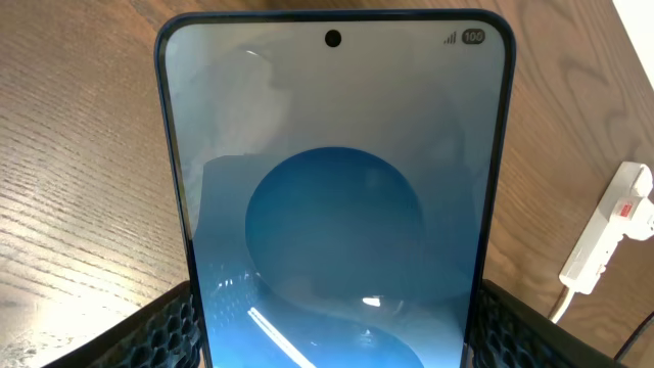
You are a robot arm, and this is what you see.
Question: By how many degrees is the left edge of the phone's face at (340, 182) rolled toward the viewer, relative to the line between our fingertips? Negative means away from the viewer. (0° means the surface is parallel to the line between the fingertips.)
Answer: -1

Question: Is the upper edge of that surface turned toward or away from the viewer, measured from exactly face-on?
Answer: toward

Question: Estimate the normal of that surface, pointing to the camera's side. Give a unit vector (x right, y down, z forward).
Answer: (-0.03, 0.28, -0.96)

